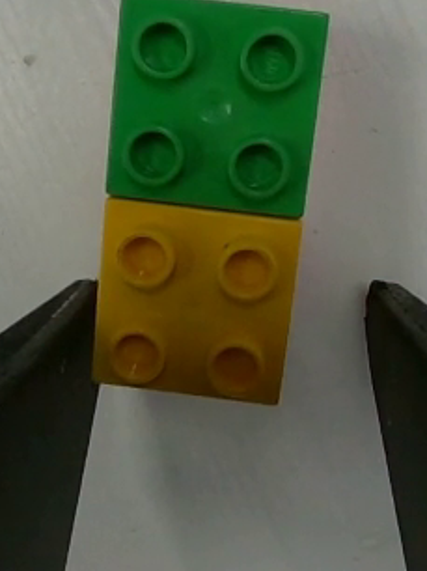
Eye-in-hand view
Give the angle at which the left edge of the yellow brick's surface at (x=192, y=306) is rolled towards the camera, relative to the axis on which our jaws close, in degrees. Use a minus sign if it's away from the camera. 0
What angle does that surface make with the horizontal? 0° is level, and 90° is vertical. 4 deg
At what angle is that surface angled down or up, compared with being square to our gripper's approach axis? 35 deg up
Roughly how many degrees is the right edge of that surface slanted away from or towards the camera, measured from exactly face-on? 4 deg towards
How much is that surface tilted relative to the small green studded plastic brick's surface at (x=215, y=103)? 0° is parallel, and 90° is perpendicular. 5 deg
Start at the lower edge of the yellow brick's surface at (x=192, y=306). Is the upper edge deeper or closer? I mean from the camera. closer
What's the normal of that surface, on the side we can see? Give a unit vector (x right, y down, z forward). x=-0.03, y=0.36, z=-0.93
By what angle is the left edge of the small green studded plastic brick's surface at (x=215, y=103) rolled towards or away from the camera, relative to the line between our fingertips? 2 deg towards
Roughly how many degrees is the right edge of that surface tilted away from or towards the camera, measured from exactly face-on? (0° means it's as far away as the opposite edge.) 0 deg
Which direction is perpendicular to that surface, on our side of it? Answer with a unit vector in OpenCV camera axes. x=0.00, y=0.27, z=-0.96
